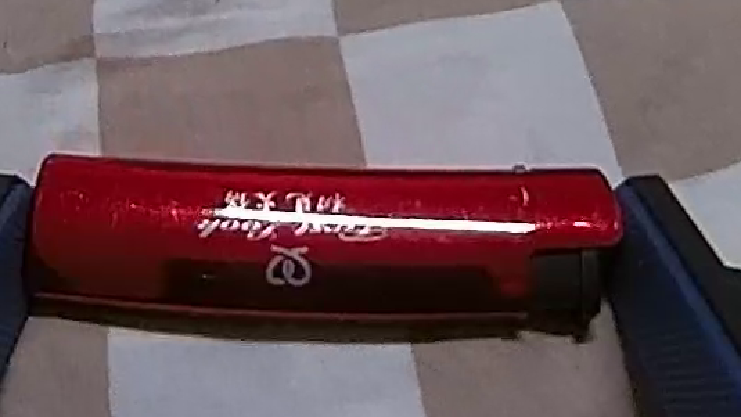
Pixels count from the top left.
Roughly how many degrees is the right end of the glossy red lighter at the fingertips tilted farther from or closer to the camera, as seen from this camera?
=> 0 degrees
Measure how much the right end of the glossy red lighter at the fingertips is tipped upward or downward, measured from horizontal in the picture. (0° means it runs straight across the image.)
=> 2 degrees downward
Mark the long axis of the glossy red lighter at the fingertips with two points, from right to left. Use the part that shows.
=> (621, 249) and (27, 225)
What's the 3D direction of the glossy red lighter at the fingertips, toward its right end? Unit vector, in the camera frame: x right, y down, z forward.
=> x=1.00, y=0.03, z=0.05
